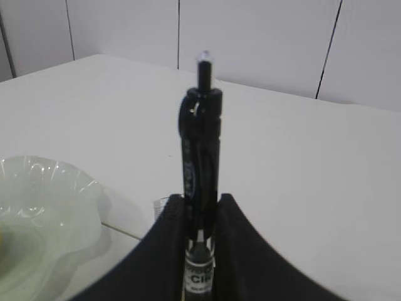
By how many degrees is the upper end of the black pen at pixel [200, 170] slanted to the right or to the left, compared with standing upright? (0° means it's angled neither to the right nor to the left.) to the left by 2 degrees
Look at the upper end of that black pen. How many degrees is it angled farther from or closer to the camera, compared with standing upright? farther from the camera by 7 degrees
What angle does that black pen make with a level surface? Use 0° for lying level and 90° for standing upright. 82 degrees
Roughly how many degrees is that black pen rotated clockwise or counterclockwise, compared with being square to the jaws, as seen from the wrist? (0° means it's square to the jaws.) 0 degrees
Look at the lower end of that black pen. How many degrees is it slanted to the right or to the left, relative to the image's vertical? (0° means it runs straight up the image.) 0 degrees
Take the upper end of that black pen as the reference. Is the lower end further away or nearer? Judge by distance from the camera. further away
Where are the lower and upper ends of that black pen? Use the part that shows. [199, 300] and [201, 51]
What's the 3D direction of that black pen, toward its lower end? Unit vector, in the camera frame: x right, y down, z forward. (-0.01, 0.92, 0.40)
